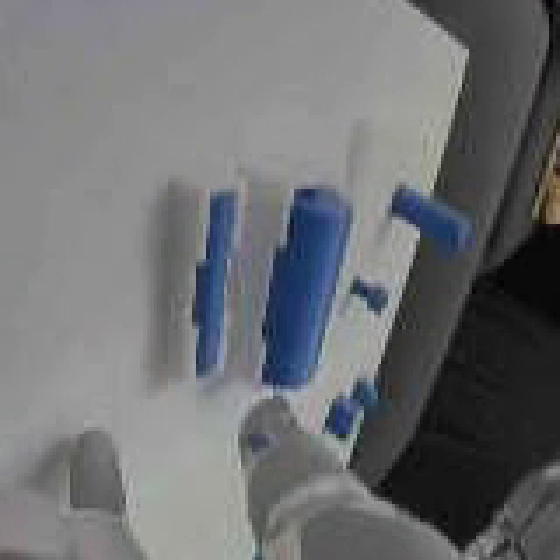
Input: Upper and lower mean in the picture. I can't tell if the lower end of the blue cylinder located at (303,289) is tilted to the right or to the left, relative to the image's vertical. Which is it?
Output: Left.
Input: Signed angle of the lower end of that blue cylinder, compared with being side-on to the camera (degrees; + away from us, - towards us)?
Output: 21
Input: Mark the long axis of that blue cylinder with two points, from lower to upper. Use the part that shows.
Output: (278,388) and (328,188)
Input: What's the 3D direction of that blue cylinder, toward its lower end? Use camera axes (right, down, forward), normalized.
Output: x=-0.26, y=0.90, z=0.35
